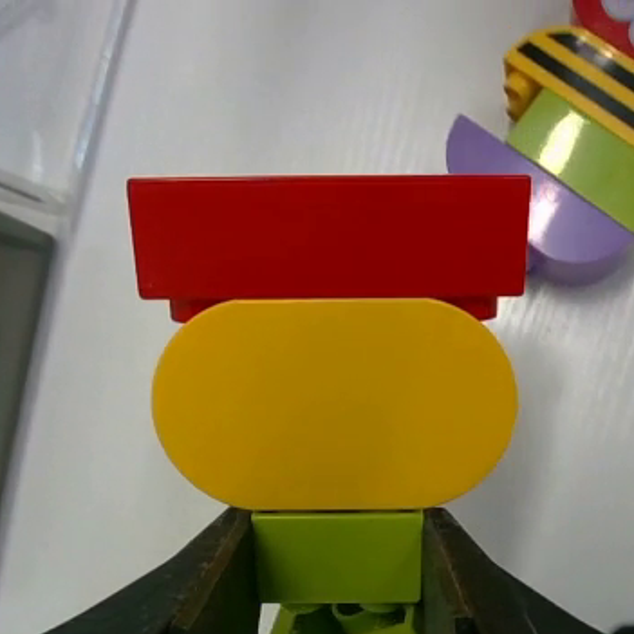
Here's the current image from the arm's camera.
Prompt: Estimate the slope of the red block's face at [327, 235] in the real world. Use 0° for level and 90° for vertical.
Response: 25°

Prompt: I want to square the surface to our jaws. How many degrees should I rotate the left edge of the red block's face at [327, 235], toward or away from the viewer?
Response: 0°

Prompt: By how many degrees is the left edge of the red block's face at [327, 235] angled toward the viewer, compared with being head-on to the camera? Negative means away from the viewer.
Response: -3

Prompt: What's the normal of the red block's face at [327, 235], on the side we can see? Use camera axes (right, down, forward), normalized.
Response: [-0.07, 0.19, -0.98]

